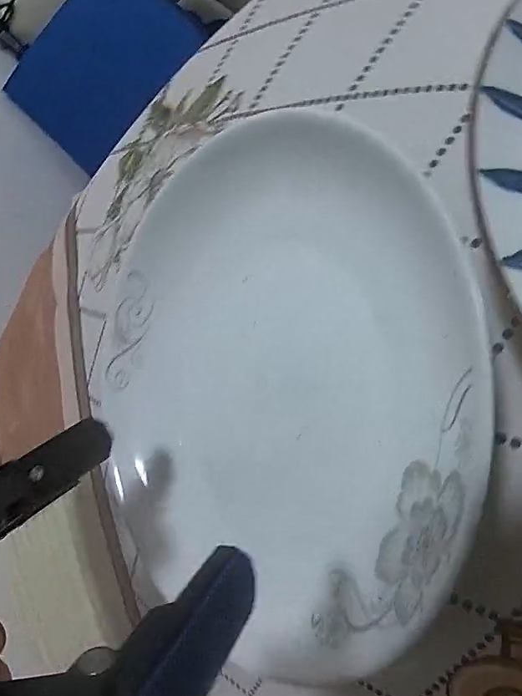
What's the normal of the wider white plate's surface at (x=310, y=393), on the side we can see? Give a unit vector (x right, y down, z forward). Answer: x=-0.72, y=-0.09, z=-0.68
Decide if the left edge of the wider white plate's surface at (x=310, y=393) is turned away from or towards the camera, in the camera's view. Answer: Away
